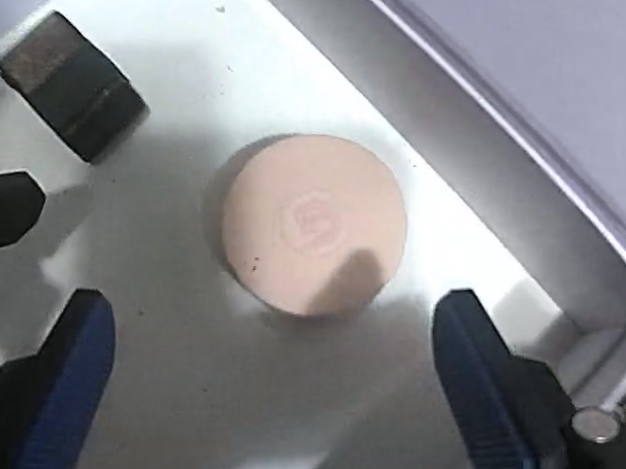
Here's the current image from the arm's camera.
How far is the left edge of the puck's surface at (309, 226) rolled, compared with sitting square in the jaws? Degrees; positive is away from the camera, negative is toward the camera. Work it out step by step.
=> Normal (right, down, forward): x=-0.05, y=-0.21, z=-0.98
Line between the fingertips: x=1.00, y=0.00, z=0.07
Result: 7
